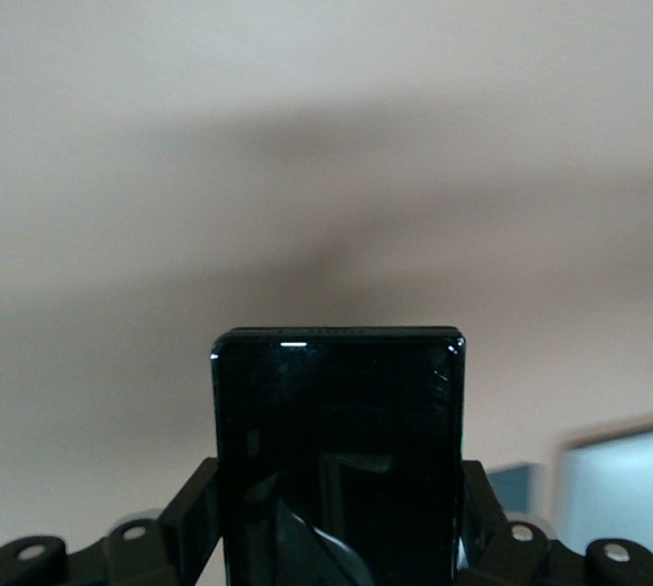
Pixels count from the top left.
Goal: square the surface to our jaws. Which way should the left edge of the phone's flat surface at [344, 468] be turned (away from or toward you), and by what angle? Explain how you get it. Normal (right, down, forward): x=-0.13, y=0.16, z=-0.98
Line between the fingertips: x=0.99, y=-0.02, z=-0.10
Result: Turn it 2 deg toward me.
